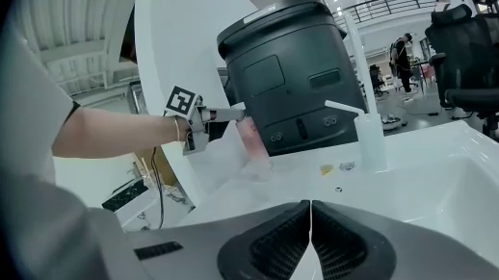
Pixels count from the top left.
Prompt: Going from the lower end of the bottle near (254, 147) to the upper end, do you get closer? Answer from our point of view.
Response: Yes

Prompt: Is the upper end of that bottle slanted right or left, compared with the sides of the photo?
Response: Left

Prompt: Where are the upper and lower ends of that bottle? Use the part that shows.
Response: (243, 117) and (267, 177)

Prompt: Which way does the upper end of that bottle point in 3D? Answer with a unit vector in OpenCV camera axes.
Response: [-0.35, -0.91, -0.22]

